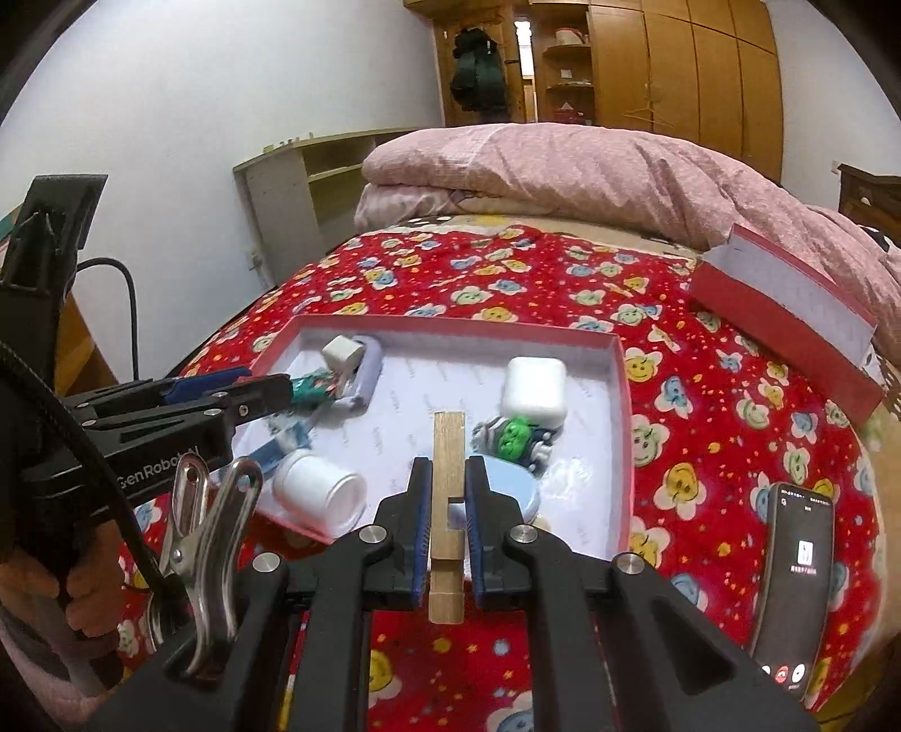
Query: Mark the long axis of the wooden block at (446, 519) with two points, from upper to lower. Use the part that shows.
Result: (447, 412) and (446, 624)
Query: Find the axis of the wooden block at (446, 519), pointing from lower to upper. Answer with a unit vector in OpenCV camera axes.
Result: [0.00, -0.84, 0.55]
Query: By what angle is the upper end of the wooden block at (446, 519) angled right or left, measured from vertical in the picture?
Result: 0°
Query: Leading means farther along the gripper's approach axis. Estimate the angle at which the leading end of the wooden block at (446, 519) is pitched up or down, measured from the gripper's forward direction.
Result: Up by 44°
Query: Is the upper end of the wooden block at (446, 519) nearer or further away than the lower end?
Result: Further away
